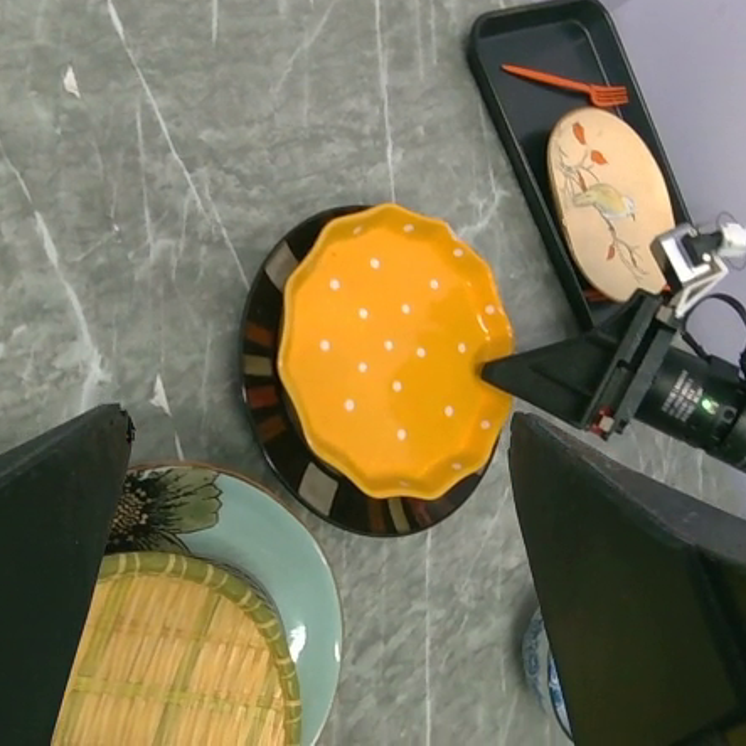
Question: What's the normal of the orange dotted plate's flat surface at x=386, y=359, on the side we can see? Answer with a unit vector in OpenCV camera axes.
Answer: (0.57, -0.07, -0.82)

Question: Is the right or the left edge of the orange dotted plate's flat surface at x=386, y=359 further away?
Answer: right

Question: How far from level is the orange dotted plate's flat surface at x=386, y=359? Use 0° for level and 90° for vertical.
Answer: 3°

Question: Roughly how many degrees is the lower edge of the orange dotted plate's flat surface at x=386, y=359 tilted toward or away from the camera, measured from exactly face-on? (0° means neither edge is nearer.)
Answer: toward by 6°

